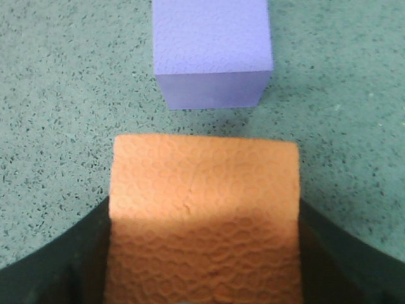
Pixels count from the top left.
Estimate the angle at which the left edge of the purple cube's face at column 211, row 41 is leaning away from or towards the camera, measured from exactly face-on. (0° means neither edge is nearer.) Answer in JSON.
{"direction": "away", "degrees": 1}
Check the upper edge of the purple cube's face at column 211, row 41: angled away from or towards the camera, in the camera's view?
away
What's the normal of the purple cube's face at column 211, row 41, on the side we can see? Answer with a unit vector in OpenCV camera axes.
[-0.04, -0.17, -0.98]
